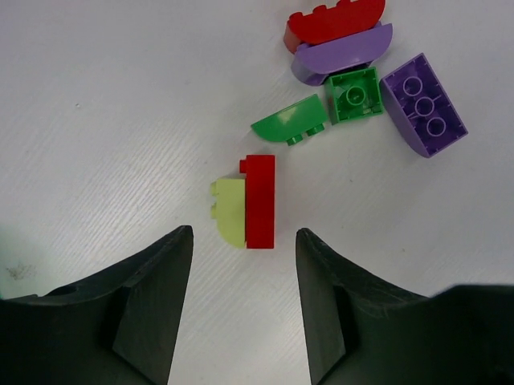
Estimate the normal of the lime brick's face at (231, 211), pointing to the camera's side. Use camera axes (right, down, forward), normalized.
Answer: (0.03, 0.10, -0.99)
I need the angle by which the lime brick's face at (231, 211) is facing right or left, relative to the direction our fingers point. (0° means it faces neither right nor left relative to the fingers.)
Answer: 2° right
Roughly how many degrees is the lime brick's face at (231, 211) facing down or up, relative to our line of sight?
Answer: 9° down
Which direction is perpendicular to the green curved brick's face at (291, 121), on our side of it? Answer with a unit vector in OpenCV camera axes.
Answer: (0.02, 0.15, -0.99)
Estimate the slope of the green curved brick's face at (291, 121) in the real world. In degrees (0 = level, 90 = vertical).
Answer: 3°
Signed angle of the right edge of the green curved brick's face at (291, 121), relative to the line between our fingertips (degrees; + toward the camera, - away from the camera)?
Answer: -1
